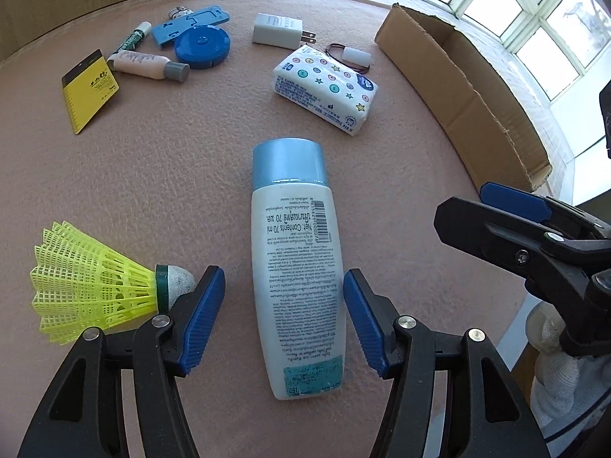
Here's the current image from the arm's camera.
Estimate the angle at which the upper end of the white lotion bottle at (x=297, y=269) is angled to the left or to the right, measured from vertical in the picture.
4° to the left

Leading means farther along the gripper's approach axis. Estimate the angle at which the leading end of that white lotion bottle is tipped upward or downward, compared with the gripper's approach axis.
57° upward

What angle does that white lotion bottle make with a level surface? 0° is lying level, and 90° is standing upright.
3°

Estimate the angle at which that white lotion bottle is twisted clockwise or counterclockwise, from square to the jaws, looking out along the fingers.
5° counterclockwise

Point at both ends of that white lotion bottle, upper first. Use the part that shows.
(x=286, y=138) and (x=307, y=398)

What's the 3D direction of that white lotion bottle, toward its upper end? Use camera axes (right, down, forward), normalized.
x=-0.09, y=-0.97, z=0.20

